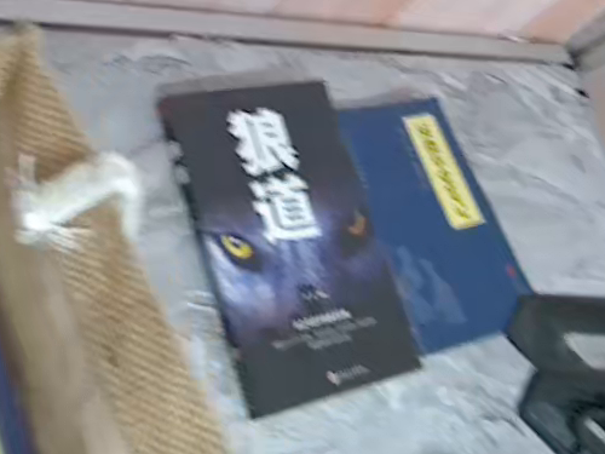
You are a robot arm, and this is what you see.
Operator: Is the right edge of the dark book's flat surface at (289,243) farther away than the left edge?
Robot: Yes
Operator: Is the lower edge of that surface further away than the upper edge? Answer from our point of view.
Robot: No
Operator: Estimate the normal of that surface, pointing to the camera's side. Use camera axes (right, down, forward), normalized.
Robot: x=0.56, y=-0.31, z=-0.77
